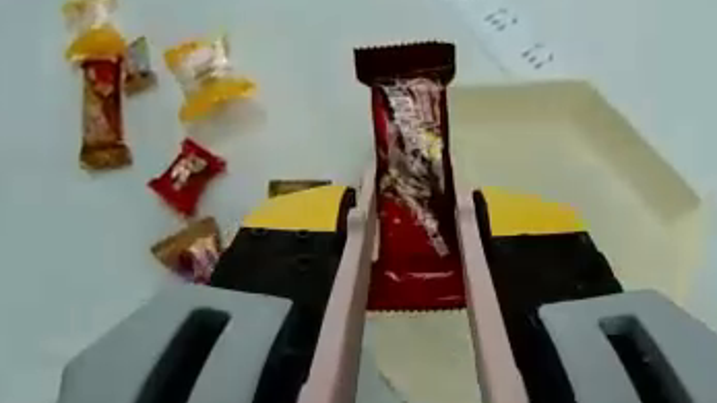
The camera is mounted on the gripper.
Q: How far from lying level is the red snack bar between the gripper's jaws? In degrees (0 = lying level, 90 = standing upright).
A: 0°
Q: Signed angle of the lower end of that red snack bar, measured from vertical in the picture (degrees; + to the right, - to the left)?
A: 2
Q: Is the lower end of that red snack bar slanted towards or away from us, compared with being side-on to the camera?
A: Towards
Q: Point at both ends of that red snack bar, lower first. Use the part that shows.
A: <420, 311> and <408, 42>
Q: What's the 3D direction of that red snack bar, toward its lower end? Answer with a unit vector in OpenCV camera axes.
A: x=-0.03, y=0.95, z=-0.31
